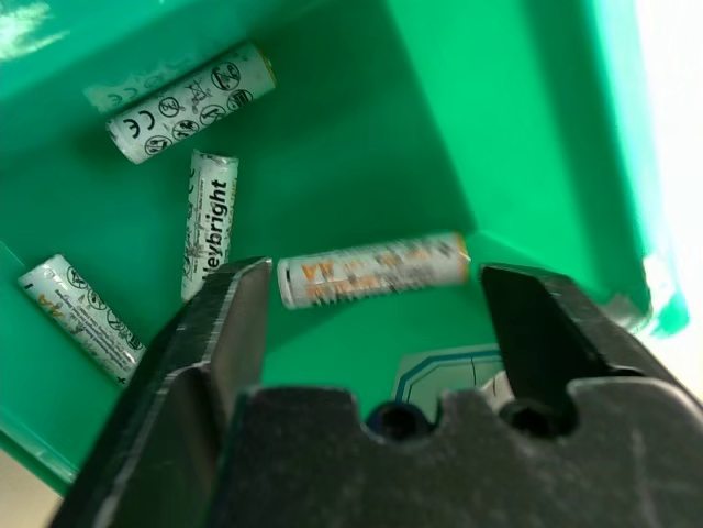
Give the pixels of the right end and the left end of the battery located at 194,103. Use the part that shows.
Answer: 266,59 and 119,149
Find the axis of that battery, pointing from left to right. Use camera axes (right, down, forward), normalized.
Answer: [0.85, -0.53, 0.04]
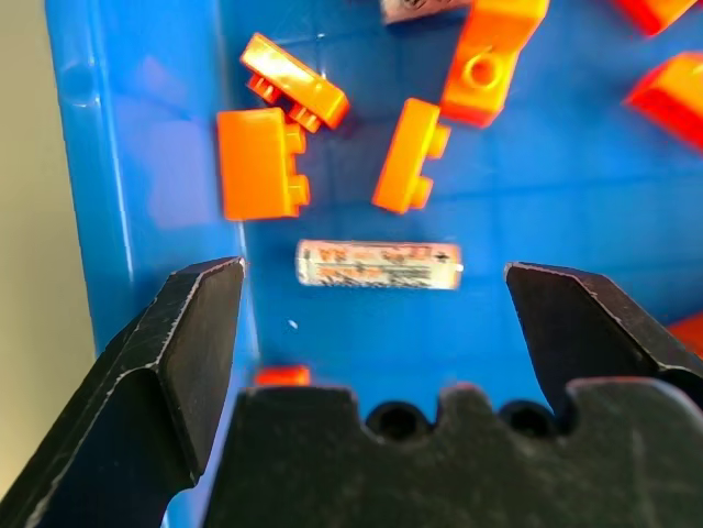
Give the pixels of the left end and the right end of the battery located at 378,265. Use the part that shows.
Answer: 295,264 and 463,267
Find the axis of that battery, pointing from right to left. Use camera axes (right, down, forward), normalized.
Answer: [-1.00, -0.02, 0.07]
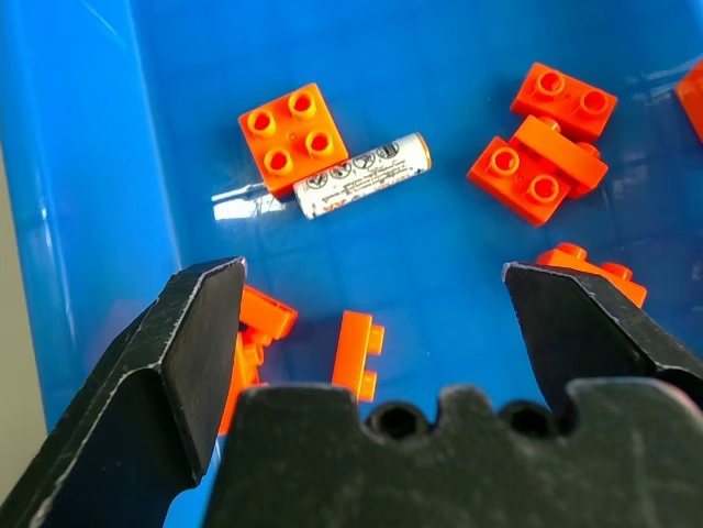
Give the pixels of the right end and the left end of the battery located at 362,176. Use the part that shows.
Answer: 428,148 and 298,203
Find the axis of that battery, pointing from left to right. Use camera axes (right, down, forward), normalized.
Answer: [0.92, -0.40, 0.05]
